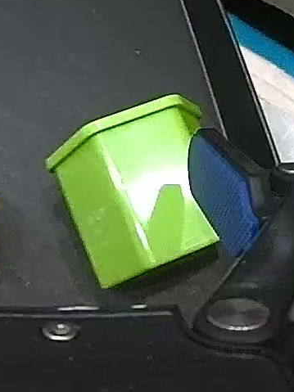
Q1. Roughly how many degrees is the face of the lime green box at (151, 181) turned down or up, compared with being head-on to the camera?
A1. Up by 12 degrees.

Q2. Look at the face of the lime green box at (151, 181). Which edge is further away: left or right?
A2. Right.

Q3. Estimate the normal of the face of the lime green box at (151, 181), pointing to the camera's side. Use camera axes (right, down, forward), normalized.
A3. x=0.17, y=-0.19, z=-0.97

